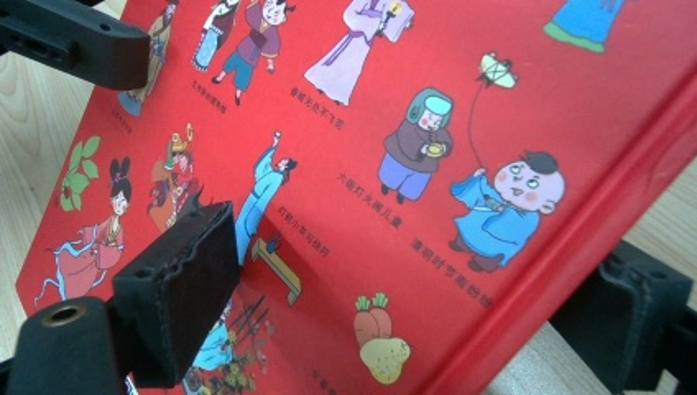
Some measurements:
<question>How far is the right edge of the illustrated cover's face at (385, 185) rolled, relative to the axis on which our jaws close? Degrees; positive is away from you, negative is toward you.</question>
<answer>-29</answer>
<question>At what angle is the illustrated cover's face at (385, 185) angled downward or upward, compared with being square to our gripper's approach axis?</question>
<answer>up by 20°</answer>
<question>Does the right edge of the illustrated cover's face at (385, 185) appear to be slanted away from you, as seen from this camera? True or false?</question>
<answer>false</answer>
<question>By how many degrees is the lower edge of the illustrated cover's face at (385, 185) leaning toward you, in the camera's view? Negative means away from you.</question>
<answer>5</answer>
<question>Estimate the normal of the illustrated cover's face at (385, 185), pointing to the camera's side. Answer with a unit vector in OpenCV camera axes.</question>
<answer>x=-0.47, y=-0.05, z=-0.88</answer>
